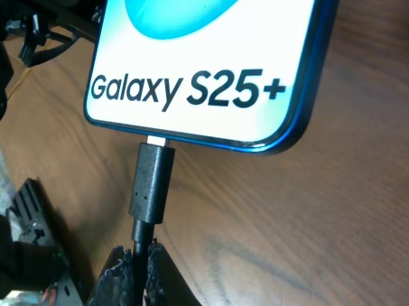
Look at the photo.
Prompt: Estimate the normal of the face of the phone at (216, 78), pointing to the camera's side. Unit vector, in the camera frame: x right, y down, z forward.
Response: x=-0.43, y=-0.15, z=-0.89

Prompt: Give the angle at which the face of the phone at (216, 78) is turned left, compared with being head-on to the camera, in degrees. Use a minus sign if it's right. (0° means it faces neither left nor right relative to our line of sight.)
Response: 26

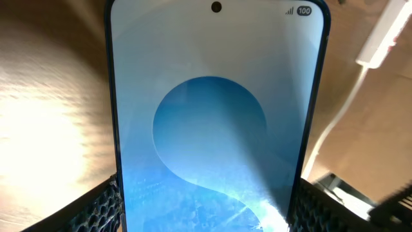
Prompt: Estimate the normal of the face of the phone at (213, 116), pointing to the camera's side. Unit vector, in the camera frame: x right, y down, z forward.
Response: x=-0.02, y=0.27, z=-0.96

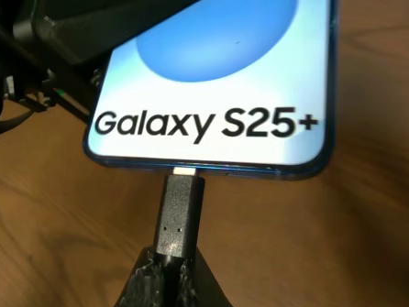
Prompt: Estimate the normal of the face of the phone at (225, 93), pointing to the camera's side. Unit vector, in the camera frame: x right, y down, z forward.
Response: x=-0.24, y=-0.34, z=-0.91

